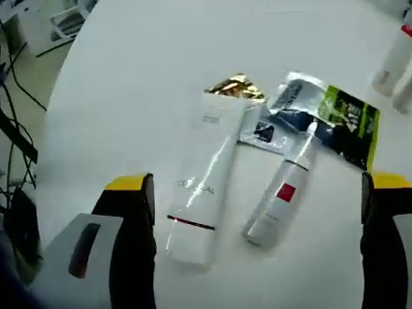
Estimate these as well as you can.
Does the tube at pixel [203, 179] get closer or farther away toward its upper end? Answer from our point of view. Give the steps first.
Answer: Ends: upper [223, 93]; lower [187, 263]
Axis, lower to upper (right, down, forward): (0.21, -0.83, 0.52)
Result: farther away
